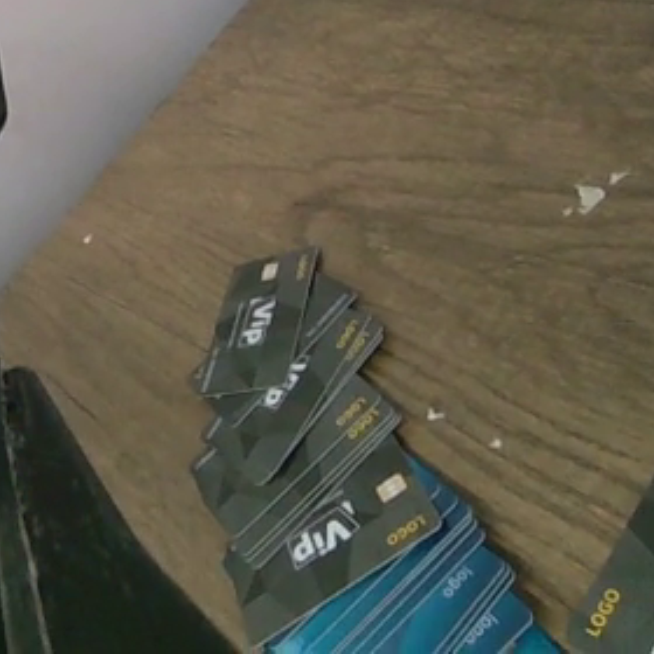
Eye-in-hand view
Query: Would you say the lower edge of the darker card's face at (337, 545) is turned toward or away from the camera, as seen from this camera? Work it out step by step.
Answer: Normal (right, down, forward): x=-0.57, y=-0.60, z=-0.56
Result: Toward
